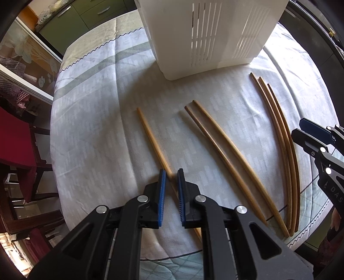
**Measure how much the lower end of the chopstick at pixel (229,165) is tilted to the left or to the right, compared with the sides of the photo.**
34° right

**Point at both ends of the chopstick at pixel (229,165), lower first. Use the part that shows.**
(265,226) and (185,106)

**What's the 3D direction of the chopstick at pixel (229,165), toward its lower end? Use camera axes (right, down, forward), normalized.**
[0.58, 0.80, -0.17]

